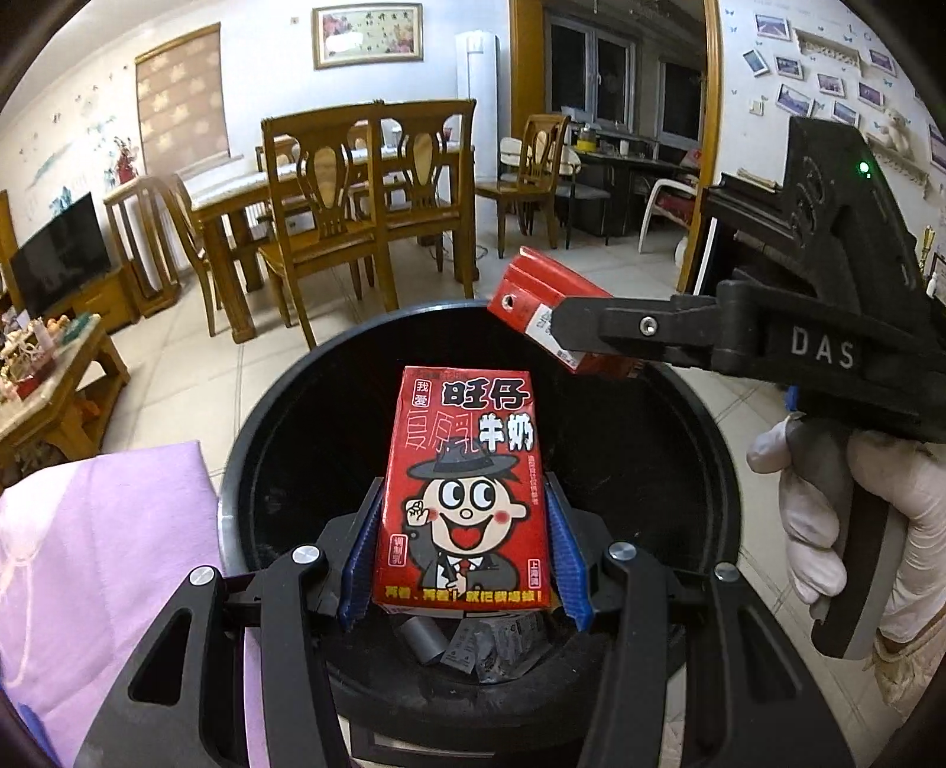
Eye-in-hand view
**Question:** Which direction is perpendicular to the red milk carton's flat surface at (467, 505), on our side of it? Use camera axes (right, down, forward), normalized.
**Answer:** (0.03, -0.68, -0.73)

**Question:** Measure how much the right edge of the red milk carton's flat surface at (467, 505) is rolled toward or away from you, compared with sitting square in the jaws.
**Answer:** 0°

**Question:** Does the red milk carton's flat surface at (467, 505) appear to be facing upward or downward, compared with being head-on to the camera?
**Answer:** upward

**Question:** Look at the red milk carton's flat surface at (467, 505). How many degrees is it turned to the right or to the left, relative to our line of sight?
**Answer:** 1° to the right

